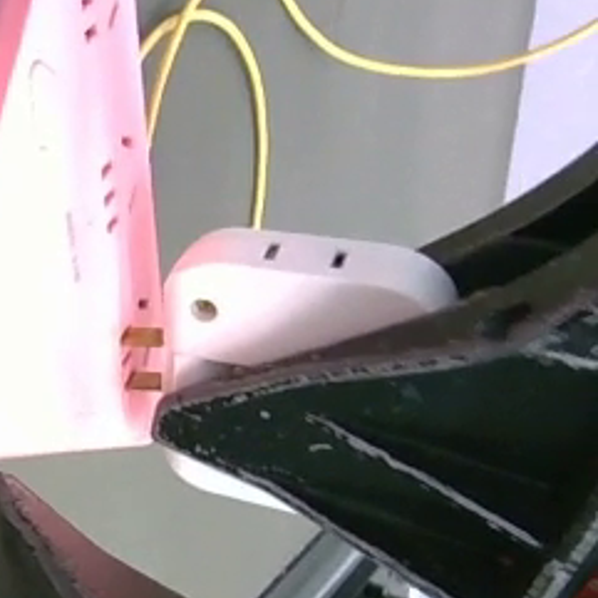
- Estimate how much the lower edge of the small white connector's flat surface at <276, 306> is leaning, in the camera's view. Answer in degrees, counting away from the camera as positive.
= 34
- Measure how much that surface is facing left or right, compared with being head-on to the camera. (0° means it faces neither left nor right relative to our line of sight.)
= left by 7 deg
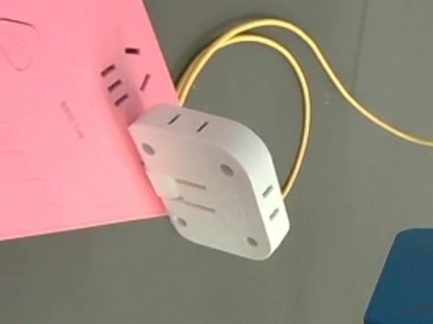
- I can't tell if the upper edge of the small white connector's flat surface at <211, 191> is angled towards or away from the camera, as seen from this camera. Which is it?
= towards the camera
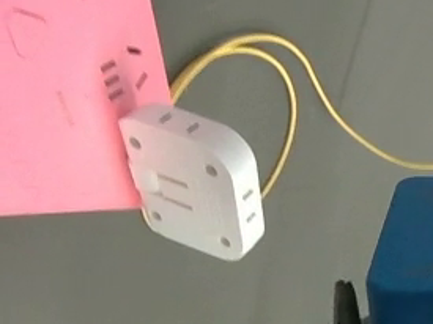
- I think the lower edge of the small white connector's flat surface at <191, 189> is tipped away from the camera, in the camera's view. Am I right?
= yes
